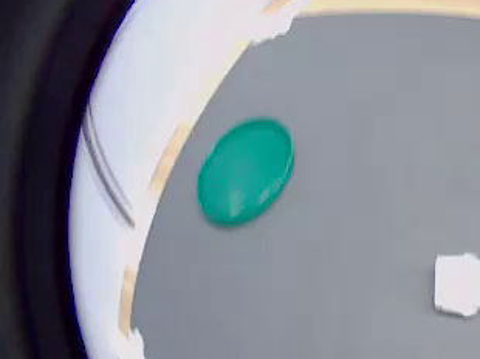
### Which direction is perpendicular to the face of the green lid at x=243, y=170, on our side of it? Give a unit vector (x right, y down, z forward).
(-0.41, -0.57, -0.71)

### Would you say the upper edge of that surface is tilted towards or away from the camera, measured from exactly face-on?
Away from the camera.

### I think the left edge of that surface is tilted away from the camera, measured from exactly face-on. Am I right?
Yes.

